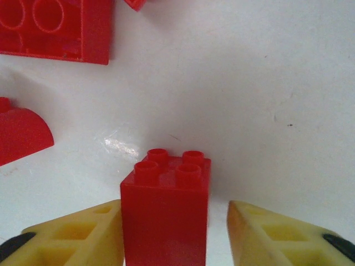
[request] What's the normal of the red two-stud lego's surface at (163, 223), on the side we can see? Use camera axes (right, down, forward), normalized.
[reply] [-0.14, 0.26, -0.96]
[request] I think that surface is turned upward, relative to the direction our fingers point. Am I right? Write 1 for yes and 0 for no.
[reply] 1
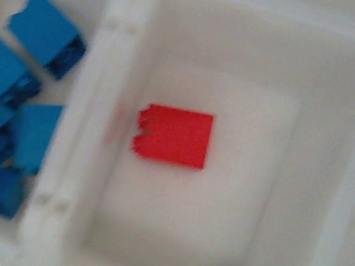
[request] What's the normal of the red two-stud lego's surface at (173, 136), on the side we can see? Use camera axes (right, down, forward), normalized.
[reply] [0.06, -0.15, -0.99]
